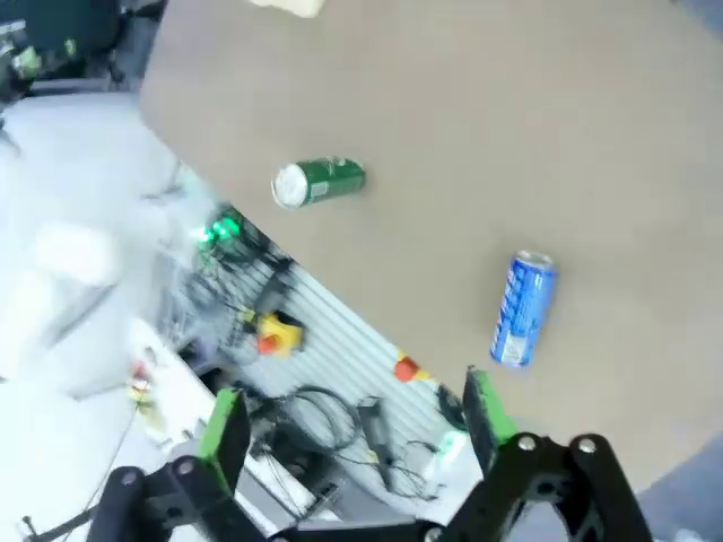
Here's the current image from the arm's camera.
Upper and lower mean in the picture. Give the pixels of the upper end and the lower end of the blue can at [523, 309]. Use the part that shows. [540, 253] and [505, 365]
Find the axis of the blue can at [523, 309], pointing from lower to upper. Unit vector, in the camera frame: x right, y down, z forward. [0.13, -0.92, -0.36]
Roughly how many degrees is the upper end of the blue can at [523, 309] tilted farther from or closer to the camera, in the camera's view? 22 degrees closer
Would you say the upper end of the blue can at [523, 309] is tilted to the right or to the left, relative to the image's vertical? right
